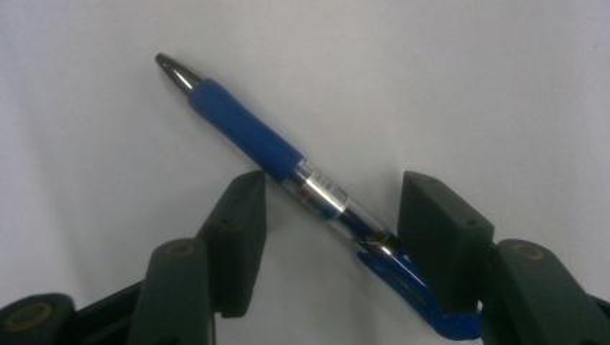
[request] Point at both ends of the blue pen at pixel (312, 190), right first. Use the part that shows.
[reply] (474, 341) and (161, 51)
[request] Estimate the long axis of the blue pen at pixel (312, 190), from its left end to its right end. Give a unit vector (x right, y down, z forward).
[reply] (0.73, 0.68, 0.10)
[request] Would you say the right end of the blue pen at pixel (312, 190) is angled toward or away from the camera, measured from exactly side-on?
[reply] Away.
